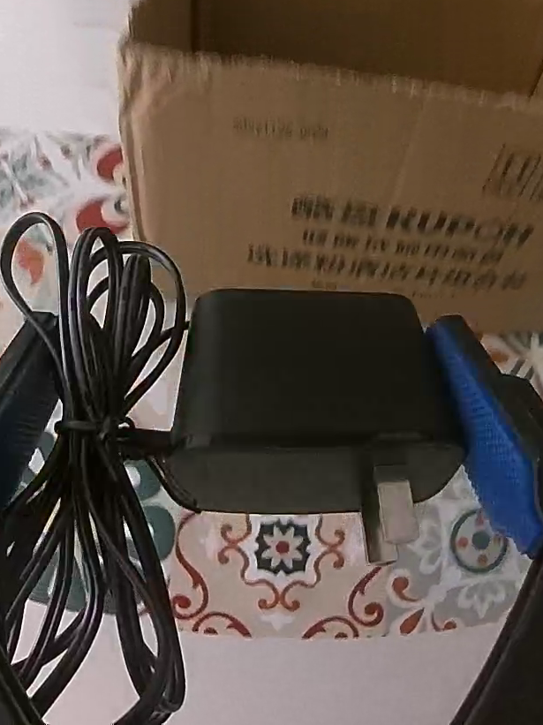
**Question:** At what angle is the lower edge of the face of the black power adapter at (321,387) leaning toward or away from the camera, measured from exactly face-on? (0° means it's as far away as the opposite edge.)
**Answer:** toward by 35°

